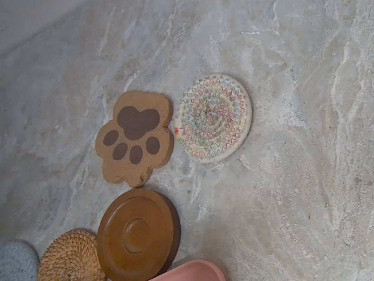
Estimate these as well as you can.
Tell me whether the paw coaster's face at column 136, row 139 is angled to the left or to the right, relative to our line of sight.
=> left
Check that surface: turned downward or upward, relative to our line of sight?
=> up
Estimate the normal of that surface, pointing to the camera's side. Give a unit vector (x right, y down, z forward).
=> x=-0.63, y=-0.32, z=-0.70
